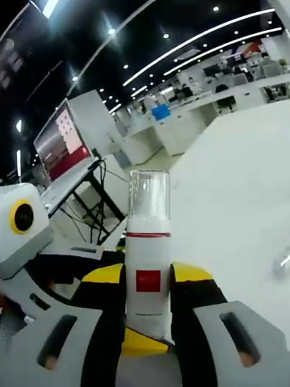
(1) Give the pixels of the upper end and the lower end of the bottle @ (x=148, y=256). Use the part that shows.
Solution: (x=149, y=171) and (x=147, y=339)
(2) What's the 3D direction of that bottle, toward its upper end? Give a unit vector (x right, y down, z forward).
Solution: x=0.01, y=-0.99, z=0.16
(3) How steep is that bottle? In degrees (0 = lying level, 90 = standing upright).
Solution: 45°.
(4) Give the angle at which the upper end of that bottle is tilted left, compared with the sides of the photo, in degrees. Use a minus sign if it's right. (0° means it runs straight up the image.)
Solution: -1
